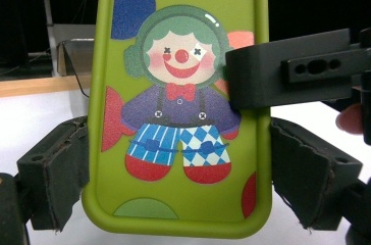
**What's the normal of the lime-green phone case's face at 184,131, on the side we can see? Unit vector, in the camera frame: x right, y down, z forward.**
x=0.08, y=-0.11, z=-0.99

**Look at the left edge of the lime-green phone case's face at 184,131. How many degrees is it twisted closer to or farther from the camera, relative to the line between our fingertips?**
3 degrees farther from the camera.

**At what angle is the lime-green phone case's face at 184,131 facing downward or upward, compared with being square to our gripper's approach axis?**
25 degrees upward.

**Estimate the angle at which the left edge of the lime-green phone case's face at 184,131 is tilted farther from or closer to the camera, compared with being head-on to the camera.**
4 degrees closer to the camera.

